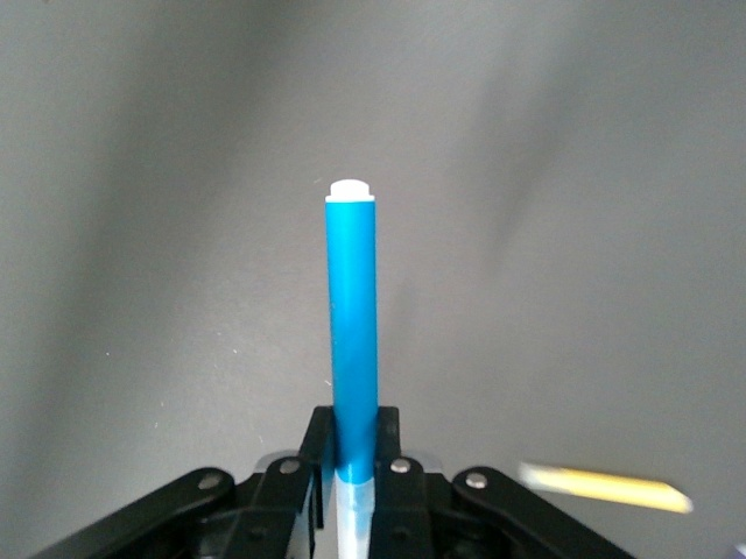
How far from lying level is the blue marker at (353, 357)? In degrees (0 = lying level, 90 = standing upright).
1°
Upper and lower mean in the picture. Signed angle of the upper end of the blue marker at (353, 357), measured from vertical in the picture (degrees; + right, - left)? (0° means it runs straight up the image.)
-2
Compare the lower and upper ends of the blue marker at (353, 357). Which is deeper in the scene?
lower
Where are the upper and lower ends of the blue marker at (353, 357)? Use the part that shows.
(348, 179) and (359, 558)
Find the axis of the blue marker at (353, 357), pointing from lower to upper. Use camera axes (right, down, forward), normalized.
(-0.01, -0.97, -0.26)
